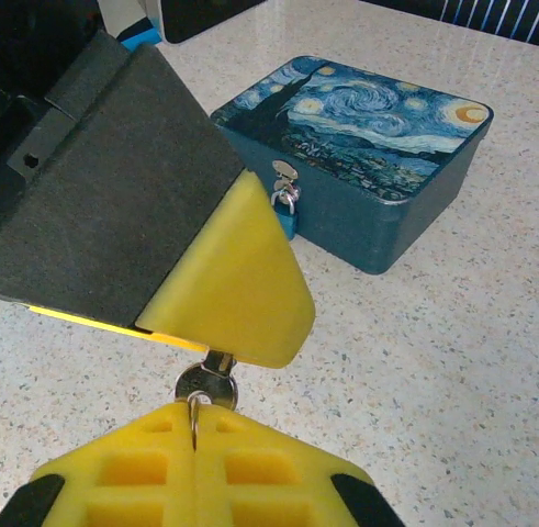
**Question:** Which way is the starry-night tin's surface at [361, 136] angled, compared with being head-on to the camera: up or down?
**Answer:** Up.

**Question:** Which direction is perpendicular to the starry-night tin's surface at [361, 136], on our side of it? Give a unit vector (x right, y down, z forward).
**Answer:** [-0.03, -0.63, -0.78]

